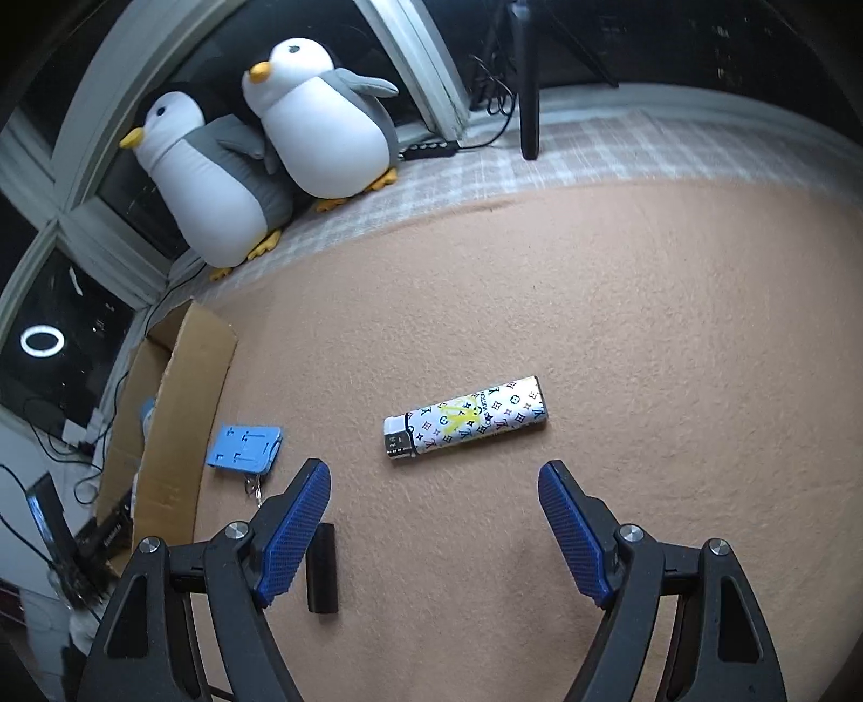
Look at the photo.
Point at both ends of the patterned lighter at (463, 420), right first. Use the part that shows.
(543, 397) and (383, 441)
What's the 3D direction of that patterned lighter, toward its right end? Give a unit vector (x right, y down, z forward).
[0.91, -0.31, -0.26]
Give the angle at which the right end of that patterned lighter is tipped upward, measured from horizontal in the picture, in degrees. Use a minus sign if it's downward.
15
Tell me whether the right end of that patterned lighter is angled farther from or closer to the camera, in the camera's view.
Closer to the camera
